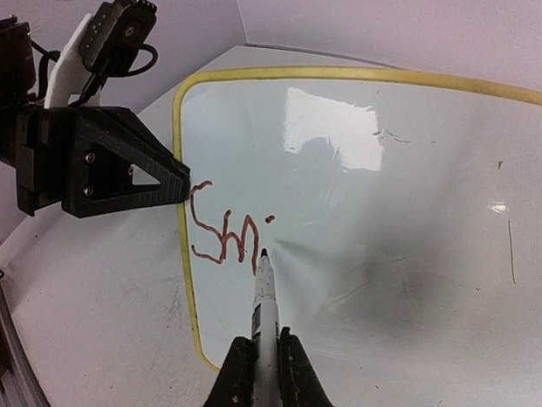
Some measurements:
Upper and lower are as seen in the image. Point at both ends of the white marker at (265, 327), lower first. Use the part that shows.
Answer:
(266, 406) and (265, 249)
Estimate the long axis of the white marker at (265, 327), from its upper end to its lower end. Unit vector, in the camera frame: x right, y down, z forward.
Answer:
(0.02, 0.31, -0.95)
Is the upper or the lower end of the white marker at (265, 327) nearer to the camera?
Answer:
the lower end
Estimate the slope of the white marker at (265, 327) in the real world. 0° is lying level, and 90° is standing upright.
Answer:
32°
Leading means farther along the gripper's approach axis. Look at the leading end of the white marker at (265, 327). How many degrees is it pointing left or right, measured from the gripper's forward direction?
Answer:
0°
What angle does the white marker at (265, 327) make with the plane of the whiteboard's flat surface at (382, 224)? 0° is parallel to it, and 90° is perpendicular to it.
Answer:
65°
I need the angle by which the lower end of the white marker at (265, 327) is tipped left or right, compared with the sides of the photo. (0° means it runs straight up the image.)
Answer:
0°
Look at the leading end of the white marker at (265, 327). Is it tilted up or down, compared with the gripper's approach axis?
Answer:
down
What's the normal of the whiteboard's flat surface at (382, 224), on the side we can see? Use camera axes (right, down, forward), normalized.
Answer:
(-0.40, 0.28, -0.87)
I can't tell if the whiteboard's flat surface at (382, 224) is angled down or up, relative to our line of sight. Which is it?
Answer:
down
